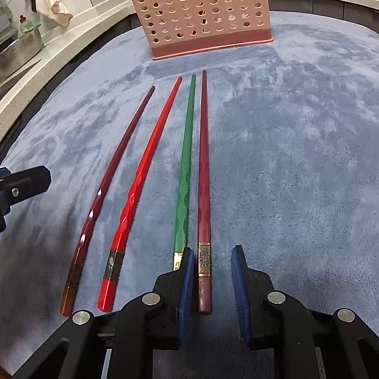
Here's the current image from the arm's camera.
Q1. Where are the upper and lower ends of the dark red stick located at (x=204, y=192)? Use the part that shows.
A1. (x=204, y=70) and (x=205, y=314)

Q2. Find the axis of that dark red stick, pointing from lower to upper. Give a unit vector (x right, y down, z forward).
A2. [0.03, -0.83, 0.56]

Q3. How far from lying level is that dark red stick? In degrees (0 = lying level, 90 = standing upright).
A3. 1 deg.

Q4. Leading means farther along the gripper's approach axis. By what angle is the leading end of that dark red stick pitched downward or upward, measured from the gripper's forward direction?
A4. Up by 43 deg.

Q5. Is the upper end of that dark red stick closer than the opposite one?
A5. No.

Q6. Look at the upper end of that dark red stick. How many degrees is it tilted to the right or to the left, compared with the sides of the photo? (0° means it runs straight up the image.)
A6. 0 deg.

